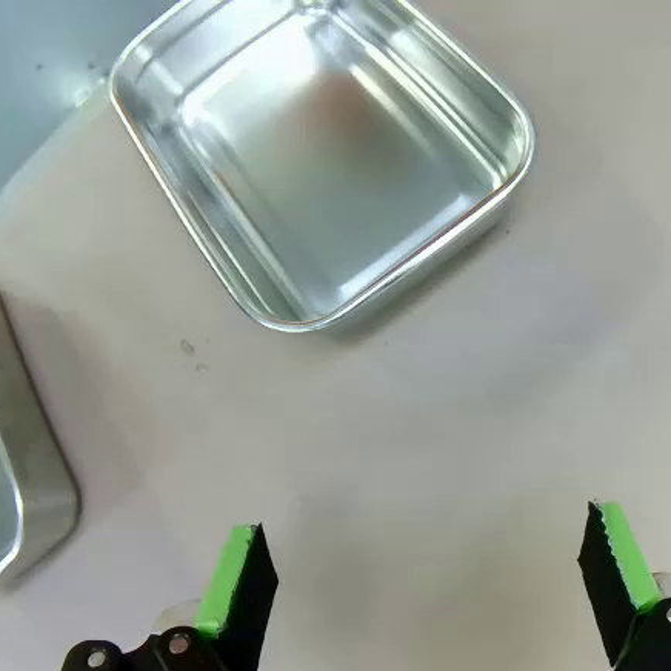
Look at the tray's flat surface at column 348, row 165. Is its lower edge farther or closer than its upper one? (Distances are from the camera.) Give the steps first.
Normal (right, down, forward): (-0.26, -0.14, -0.96)
Result: Closer
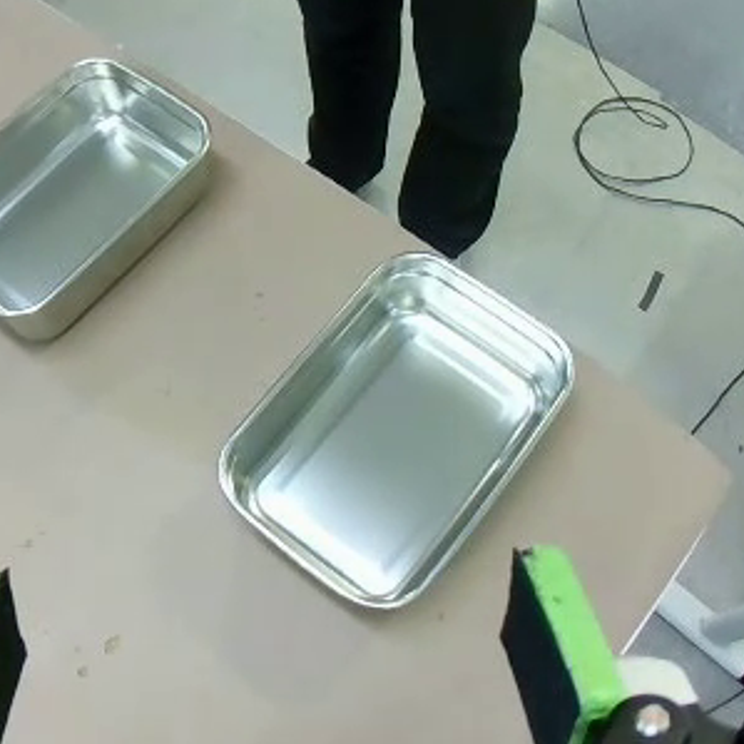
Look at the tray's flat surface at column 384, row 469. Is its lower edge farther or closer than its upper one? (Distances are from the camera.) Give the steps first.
Normal (right, down, forward): (0.05, -0.40, -0.92)
Result: Closer
